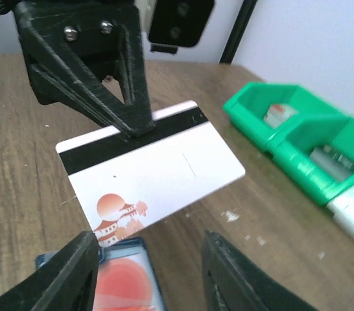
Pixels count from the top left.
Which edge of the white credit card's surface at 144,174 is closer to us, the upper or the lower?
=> lower
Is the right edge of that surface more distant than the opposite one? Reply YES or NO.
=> YES
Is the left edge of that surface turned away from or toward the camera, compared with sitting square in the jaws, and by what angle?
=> 12 degrees toward
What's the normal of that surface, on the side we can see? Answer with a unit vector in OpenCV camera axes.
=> (0.31, -0.45, -0.84)
